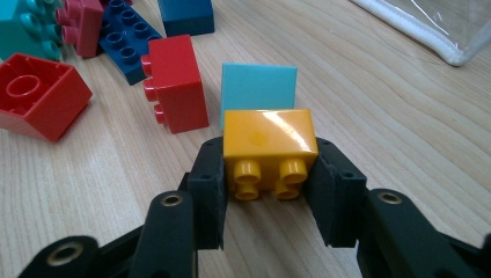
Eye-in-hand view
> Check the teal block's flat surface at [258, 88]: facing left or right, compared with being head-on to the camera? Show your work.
Normal (right, down, forward): (0.10, 0.14, -0.99)
Result: right
